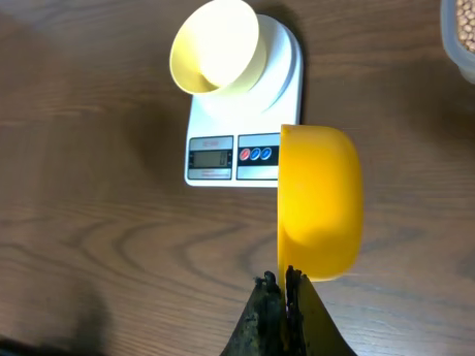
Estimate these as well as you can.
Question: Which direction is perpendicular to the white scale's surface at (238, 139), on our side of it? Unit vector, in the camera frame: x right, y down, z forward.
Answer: x=-0.51, y=-0.08, z=-0.86

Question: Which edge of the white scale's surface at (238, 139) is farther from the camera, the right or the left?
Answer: left

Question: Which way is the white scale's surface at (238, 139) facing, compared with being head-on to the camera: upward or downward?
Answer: up

